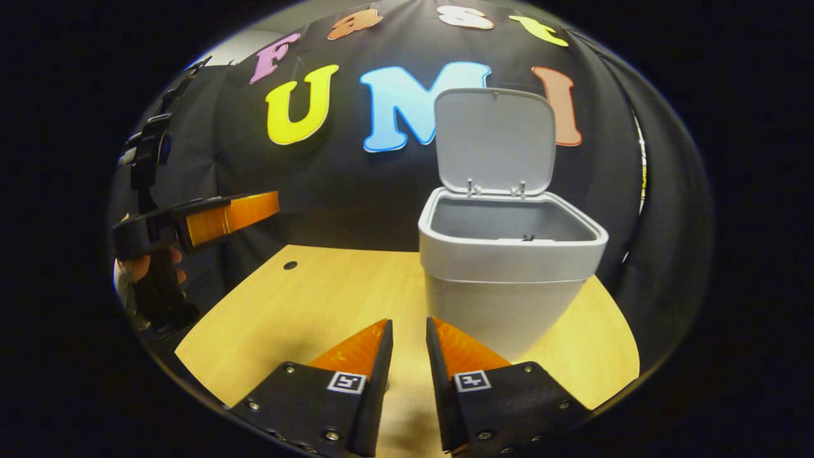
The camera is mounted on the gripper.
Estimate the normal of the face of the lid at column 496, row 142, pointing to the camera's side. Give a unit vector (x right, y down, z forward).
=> (-0.24, 0.56, -0.79)
